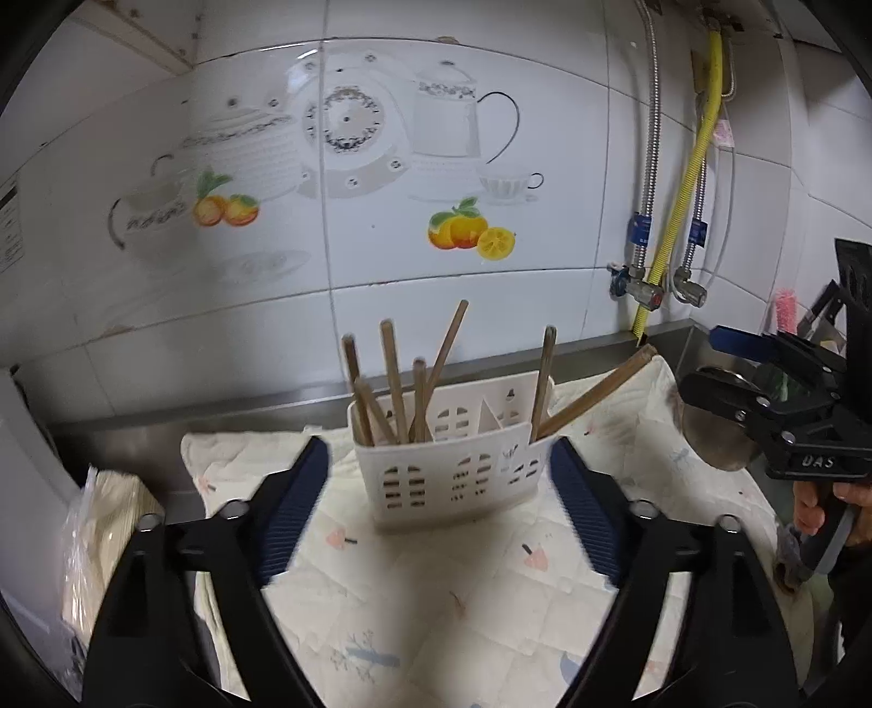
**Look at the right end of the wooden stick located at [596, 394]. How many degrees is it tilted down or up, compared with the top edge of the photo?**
37° up

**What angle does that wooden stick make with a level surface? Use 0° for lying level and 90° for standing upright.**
60°

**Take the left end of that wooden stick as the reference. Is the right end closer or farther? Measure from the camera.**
Closer

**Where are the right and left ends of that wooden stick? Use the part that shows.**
[654, 347] and [535, 437]

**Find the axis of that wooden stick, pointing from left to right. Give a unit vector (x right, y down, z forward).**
(0.40, -0.57, -0.71)

